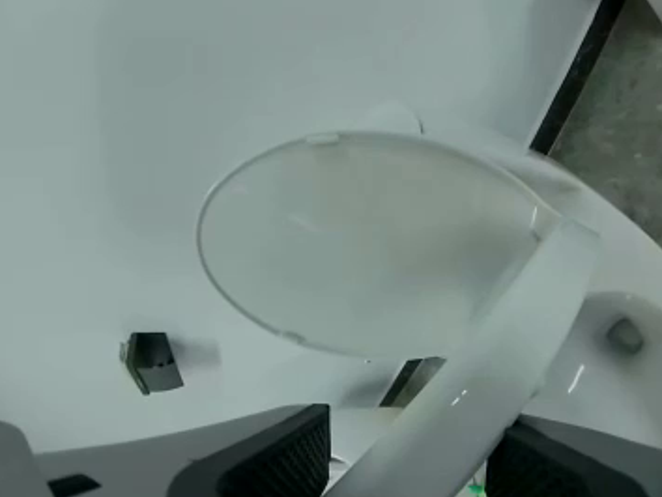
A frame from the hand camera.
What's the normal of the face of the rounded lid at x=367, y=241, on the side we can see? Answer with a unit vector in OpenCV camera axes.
(-0.01, 0.56, -0.83)
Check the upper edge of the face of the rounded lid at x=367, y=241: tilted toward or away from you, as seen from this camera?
toward me
